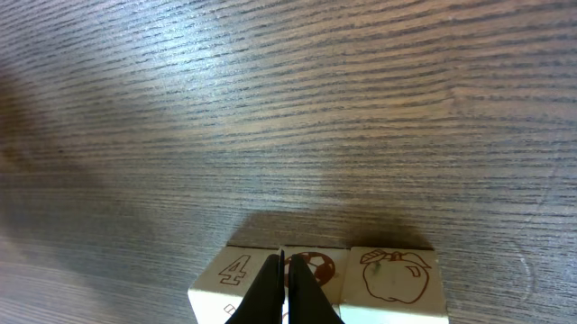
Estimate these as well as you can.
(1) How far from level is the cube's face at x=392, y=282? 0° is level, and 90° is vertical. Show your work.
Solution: Normal (right, down, forward): (-0.13, -0.95, -0.28)
Up: (-0.32, 0.35, -0.88)
Result: 87°
